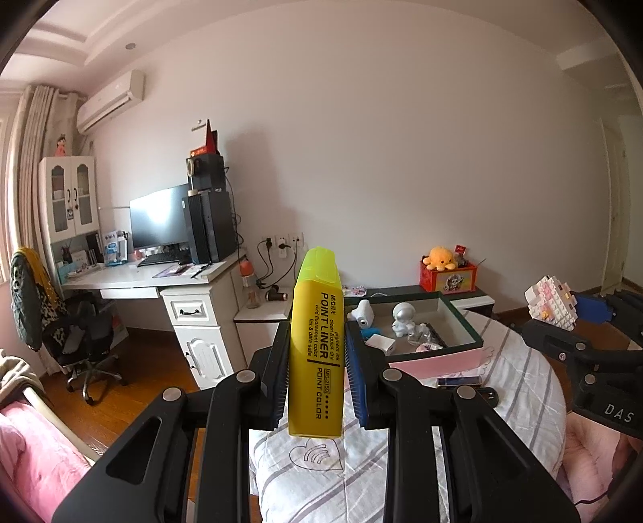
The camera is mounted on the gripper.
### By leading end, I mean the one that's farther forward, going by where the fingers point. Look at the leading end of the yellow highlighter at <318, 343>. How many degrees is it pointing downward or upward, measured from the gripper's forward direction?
Up by 40°.

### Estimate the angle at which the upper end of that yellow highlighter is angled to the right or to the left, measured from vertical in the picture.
Right by 2°.

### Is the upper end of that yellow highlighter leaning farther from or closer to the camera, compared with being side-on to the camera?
Farther.

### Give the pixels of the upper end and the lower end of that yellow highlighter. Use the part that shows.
<320, 247> and <314, 437>

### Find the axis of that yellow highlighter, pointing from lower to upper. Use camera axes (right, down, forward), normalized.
[0.02, -0.81, 0.59]

